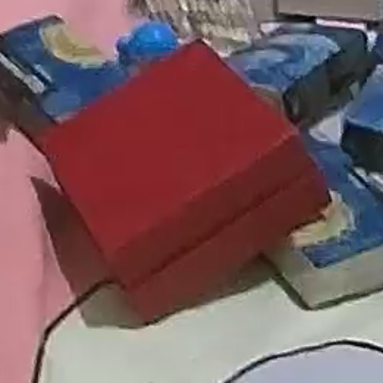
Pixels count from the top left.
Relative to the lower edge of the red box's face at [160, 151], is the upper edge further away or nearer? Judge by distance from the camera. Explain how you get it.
Normal (right, down, forward): [-0.33, -0.64, -0.69]
Result: further away
